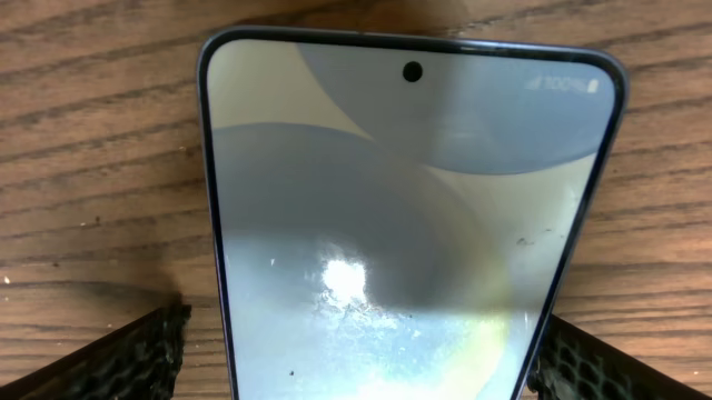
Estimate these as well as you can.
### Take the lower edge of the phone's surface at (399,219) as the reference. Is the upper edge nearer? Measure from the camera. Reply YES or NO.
YES

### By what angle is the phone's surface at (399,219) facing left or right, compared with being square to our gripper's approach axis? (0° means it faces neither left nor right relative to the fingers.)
left by 1°

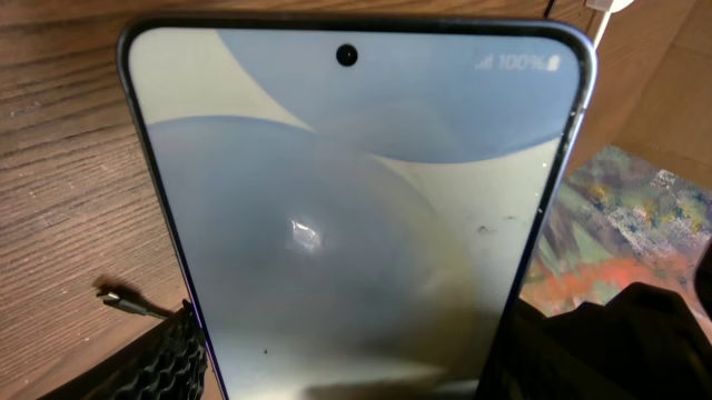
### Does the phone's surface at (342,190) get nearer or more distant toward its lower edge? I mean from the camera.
more distant

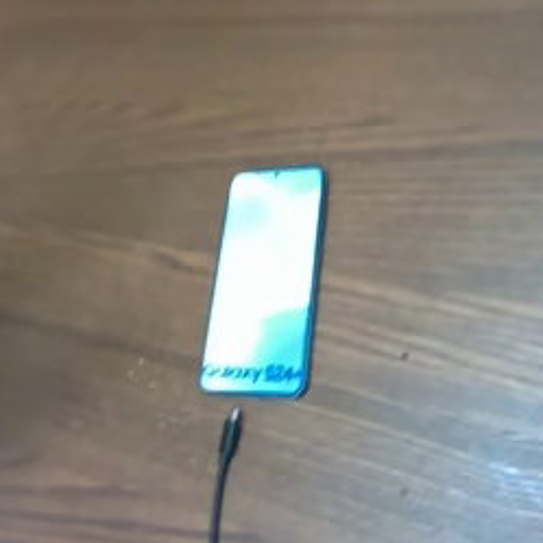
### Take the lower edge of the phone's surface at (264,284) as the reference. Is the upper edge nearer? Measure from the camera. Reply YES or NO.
NO

